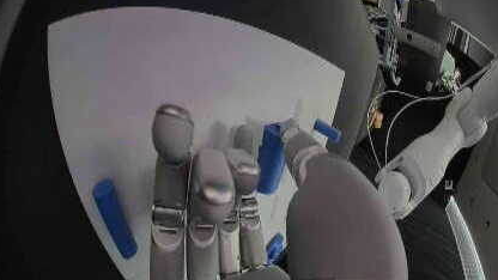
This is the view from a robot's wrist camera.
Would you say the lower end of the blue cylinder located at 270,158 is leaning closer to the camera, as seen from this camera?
no

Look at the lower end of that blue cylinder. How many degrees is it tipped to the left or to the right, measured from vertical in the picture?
to the left by 2 degrees

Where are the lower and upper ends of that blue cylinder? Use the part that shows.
269,193 and 272,123

